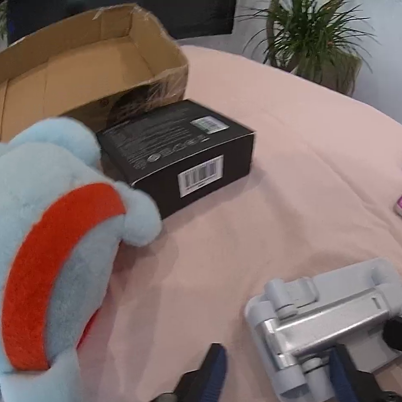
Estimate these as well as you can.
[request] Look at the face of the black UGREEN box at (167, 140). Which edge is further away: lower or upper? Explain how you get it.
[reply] Normal (right, down, forward): x=-0.06, y=-0.73, z=-0.68
Result: the upper edge
